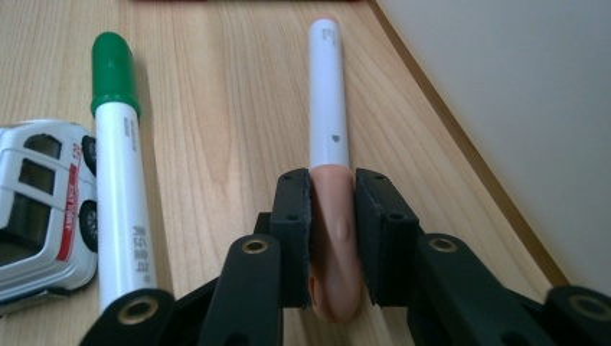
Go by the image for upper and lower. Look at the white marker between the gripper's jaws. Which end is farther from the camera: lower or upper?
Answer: Upper
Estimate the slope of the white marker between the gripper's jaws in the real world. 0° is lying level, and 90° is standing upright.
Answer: 1°
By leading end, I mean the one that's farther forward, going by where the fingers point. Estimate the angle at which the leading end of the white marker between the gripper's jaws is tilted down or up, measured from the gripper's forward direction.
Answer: 43° up
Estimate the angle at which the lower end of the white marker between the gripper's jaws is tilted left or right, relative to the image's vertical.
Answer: 3° right
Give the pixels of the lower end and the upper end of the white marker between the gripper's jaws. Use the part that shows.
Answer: x=337, y=320 and x=323, y=18
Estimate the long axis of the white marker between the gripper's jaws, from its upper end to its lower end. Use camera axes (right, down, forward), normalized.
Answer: [0.00, 0.88, -0.48]
